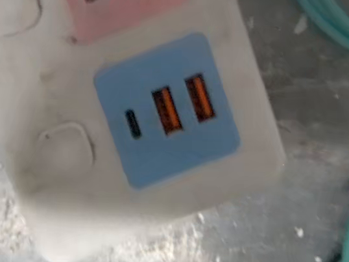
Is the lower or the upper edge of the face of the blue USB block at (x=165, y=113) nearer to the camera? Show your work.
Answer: Normal (right, down, forward): (0.10, 0.28, -0.95)
Result: The upper edge
